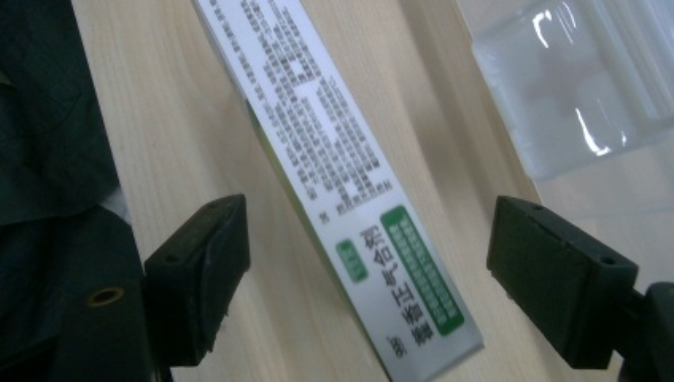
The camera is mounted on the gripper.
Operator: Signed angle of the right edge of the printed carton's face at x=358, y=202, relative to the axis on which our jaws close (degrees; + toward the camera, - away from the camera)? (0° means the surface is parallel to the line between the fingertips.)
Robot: -7
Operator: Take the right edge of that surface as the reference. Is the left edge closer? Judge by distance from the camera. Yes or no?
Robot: yes
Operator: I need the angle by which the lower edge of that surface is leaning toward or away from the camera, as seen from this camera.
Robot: toward the camera by 4°
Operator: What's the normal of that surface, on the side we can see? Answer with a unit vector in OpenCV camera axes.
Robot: x=0.13, y=-0.11, z=-0.99
